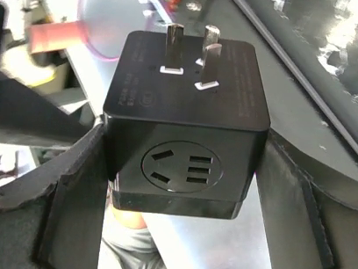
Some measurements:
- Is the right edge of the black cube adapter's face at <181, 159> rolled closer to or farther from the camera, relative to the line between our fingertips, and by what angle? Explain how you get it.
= Normal (right, down, forward): (-0.07, 0.65, -0.75)
Line between the fingertips: (1.00, -0.01, -0.04)
Result: Closer by 3°.
